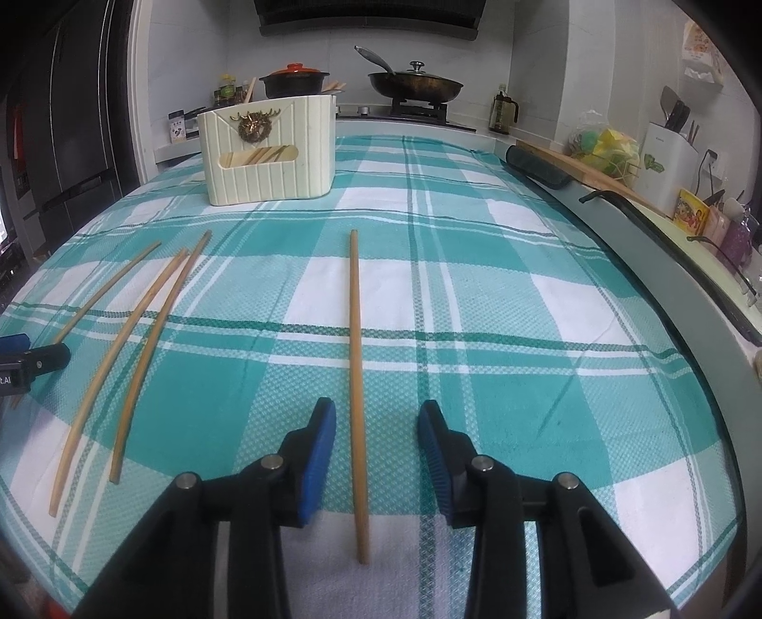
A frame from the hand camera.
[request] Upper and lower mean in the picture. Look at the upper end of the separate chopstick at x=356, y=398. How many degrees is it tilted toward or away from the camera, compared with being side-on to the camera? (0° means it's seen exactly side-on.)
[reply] 46° away
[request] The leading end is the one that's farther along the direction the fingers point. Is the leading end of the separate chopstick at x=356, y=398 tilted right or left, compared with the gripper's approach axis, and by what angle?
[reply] 4° left
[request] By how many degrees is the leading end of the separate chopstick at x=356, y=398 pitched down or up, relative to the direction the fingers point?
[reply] 30° up
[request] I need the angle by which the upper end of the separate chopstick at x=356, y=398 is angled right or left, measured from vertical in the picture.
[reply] 2° left
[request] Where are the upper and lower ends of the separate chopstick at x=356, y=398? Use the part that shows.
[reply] x=354, y=230 and x=364, y=564
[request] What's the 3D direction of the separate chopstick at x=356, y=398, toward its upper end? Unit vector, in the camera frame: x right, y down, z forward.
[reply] [-0.08, -0.66, 0.75]
